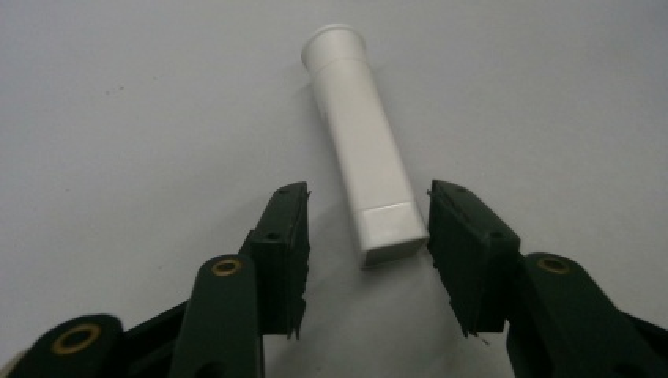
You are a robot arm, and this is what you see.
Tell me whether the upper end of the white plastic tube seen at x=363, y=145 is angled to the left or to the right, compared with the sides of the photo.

left

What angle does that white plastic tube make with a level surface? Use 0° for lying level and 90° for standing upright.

2°

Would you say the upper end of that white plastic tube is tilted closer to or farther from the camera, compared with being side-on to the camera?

farther

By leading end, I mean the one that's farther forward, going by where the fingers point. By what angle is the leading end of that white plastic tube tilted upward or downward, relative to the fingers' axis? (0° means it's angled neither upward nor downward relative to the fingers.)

up by 44°

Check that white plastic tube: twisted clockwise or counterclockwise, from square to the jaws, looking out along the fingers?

CCW

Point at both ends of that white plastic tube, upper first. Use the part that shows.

x=328, y=25 and x=396, y=258

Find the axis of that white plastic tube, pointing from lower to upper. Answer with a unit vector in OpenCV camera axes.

x=-0.20, y=-0.87, z=0.46

